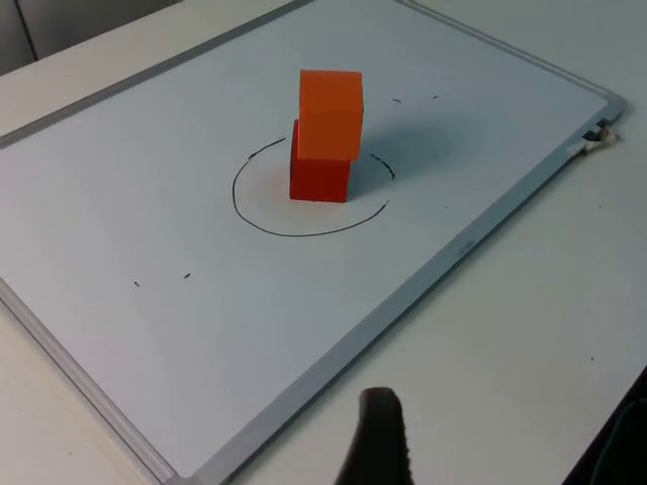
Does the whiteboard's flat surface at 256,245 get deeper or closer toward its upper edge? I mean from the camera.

deeper

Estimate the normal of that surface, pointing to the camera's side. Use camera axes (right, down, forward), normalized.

(0.03, -0.67, -0.74)

